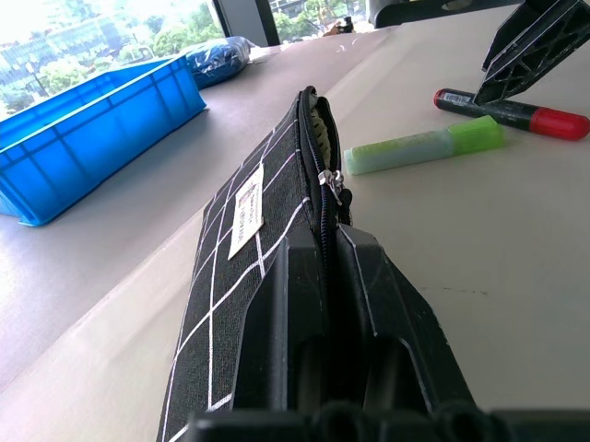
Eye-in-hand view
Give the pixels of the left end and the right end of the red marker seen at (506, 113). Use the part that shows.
(434, 97) and (589, 131)
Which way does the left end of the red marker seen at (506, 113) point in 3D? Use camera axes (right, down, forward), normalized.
x=-0.44, y=-0.43, z=0.79
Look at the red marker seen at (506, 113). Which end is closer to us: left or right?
right
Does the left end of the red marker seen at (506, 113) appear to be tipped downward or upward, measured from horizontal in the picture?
up
